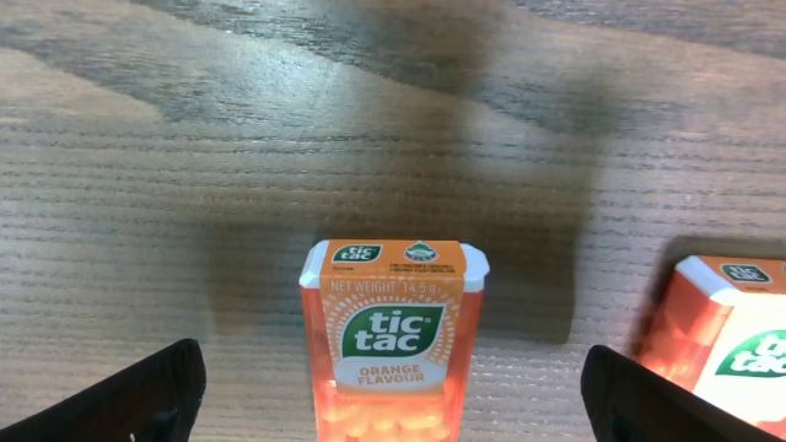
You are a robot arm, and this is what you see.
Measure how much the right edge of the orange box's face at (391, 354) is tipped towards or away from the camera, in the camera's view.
1° away
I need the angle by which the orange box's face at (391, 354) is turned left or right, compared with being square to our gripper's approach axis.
4° right
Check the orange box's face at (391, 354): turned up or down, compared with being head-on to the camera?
Down
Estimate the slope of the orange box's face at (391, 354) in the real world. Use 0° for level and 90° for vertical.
2°
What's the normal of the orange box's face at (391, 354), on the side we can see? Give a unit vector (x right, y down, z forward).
(0.02, 0.42, -0.91)
